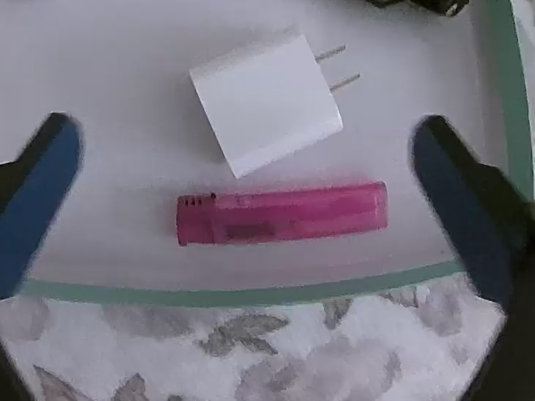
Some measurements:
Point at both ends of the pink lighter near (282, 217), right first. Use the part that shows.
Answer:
(388, 203) and (176, 223)
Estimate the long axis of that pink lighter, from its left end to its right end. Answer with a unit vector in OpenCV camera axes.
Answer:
(1.00, -0.08, 0.00)
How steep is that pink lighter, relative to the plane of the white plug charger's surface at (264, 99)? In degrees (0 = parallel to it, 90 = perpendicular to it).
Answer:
4 degrees.
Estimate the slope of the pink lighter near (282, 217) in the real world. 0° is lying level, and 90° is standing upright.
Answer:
3 degrees.
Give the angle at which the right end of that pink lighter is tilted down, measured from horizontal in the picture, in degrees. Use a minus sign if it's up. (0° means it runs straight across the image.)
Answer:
-5
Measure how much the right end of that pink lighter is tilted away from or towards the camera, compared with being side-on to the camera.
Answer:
2 degrees away.
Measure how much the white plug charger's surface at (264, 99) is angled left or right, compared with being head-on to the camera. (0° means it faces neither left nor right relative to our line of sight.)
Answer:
4 degrees right.
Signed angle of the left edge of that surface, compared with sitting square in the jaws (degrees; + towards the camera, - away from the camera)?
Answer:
1
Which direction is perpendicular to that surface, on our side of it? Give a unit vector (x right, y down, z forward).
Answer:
(0.08, 0.17, -0.98)
